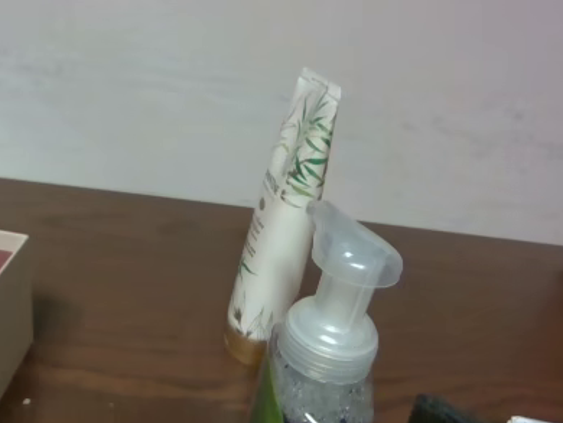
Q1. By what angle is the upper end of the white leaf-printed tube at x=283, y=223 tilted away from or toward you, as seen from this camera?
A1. 23° toward.

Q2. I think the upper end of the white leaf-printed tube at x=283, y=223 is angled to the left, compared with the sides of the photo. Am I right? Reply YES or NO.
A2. NO

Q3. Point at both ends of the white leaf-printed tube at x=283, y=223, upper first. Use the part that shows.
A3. x=327, y=73 and x=241, y=361

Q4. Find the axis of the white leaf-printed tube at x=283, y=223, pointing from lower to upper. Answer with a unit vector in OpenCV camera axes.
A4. x=0.26, y=-0.91, z=-0.34

